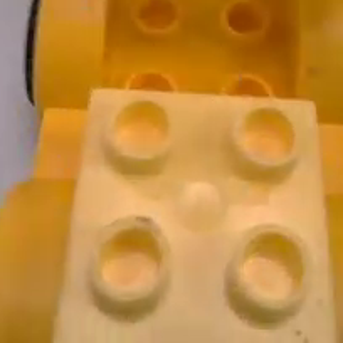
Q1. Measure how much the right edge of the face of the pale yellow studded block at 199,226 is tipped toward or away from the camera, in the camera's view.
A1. Away from the camera by 4°

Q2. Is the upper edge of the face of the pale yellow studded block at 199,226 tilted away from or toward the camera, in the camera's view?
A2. Away from the camera

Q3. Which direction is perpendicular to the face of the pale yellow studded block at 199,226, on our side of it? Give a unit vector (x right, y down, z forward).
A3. x=0.03, y=-0.42, z=-0.91

